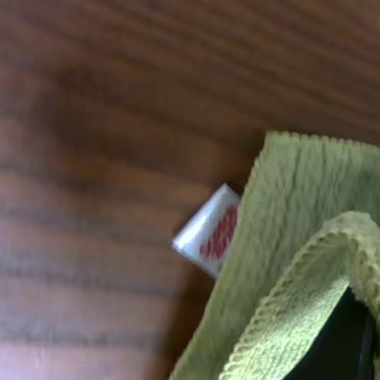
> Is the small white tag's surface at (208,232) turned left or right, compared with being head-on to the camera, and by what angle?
right by 17 deg
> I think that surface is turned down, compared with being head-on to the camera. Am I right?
yep
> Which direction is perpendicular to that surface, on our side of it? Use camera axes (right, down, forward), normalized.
[0.23, 0.26, -0.94]
